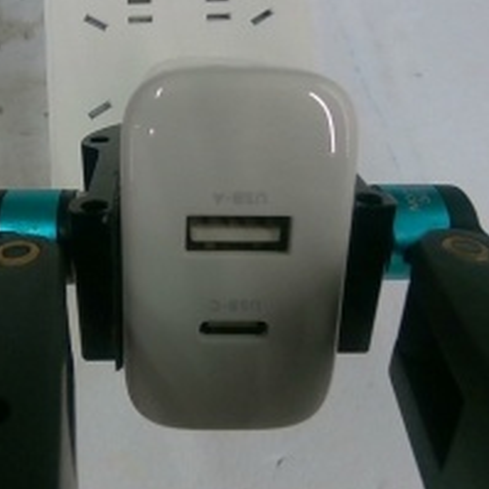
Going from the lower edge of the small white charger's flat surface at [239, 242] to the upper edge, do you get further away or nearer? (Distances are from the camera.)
nearer
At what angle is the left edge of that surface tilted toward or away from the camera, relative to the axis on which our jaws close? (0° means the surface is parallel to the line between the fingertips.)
away from the camera by 2°
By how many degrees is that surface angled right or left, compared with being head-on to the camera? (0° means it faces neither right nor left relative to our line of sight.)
right by 6°
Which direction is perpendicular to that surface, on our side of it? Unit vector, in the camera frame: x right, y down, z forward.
[0.10, 0.30, -0.95]
